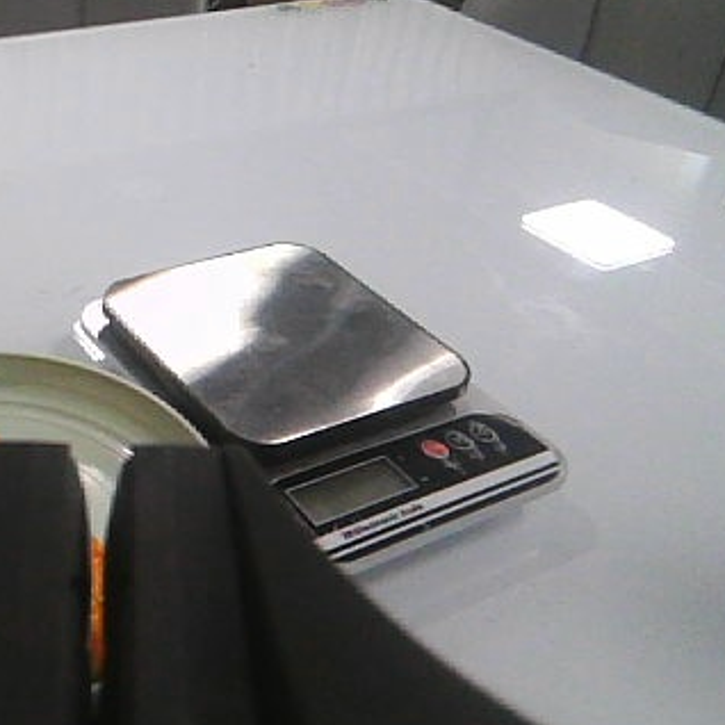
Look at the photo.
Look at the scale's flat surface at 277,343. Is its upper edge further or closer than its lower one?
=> Further
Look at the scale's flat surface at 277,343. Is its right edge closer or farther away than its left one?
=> Farther away
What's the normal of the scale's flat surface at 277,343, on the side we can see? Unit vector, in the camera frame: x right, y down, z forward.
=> x=0.20, y=-0.80, z=-0.56
